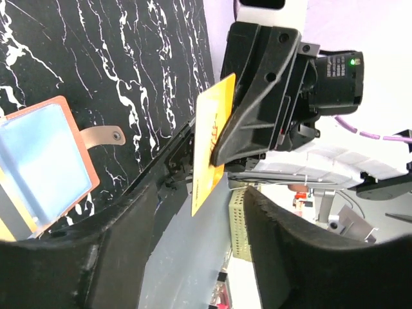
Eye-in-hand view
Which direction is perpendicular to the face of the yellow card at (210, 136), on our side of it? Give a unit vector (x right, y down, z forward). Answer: (0.90, 0.28, -0.34)
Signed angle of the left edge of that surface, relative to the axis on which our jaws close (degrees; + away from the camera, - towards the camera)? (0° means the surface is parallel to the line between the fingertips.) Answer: -64
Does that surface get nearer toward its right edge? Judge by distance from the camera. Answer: No
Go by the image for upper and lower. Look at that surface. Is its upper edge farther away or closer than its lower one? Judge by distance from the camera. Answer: Closer
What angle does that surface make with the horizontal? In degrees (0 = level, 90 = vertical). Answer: 14 deg
